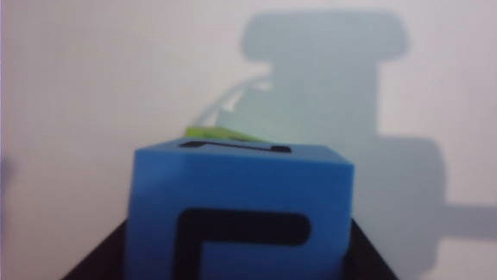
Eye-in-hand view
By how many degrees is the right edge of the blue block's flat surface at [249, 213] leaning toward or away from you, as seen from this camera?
2° toward.

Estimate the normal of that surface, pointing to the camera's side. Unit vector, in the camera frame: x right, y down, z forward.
x=-0.03, y=0.04, z=-1.00

